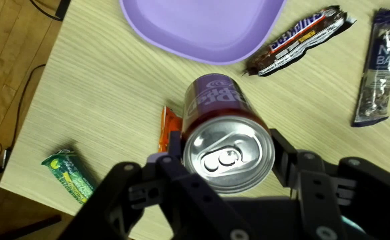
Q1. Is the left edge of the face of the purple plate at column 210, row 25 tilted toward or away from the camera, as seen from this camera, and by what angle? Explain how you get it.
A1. Normal (right, down, forward): (0.09, 0.35, -0.93)
Result: Toward by 9 deg

